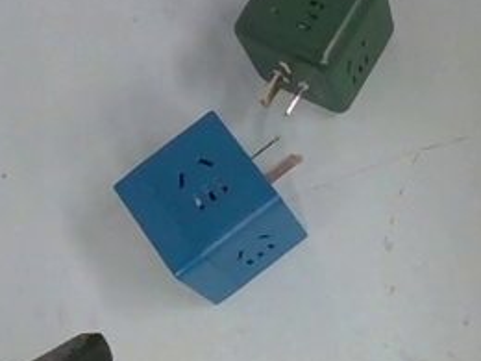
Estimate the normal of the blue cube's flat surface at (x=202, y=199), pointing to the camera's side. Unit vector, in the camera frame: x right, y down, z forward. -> [-0.28, -0.35, -0.89]
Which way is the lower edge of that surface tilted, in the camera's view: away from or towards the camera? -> Towards
